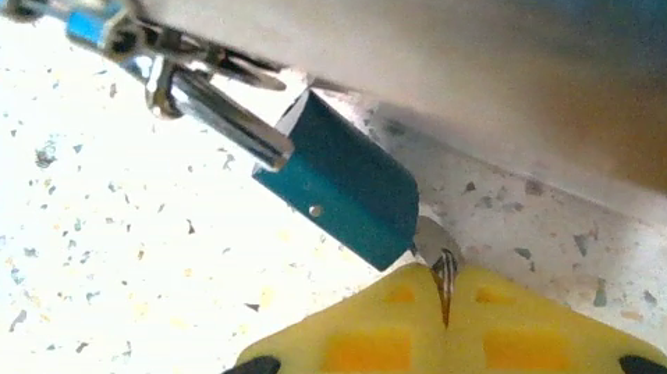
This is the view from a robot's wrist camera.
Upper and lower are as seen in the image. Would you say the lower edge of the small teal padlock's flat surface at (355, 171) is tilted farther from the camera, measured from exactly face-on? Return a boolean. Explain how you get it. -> Normal (right, down, forward): x=0.54, y=-0.45, z=-0.71
Result: false
